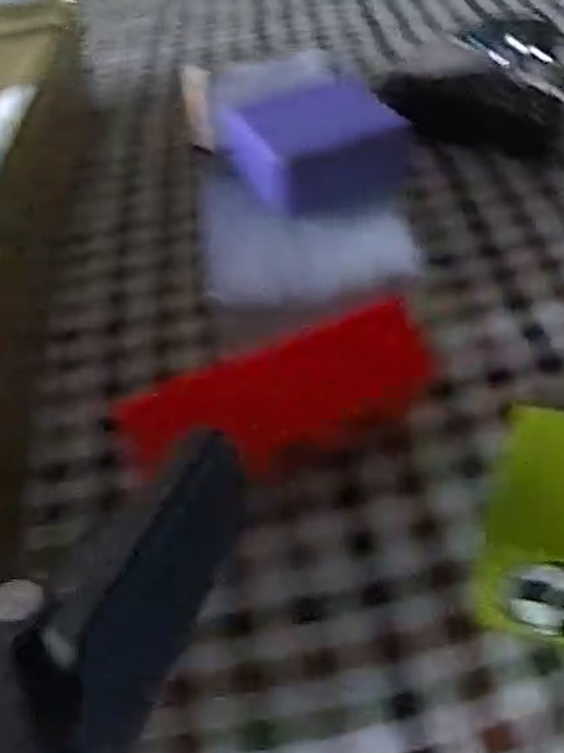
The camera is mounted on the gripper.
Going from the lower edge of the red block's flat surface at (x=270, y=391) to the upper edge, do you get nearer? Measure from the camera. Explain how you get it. Normal (right, down, forward): x=-0.03, y=-0.28, z=-0.96
Result: no
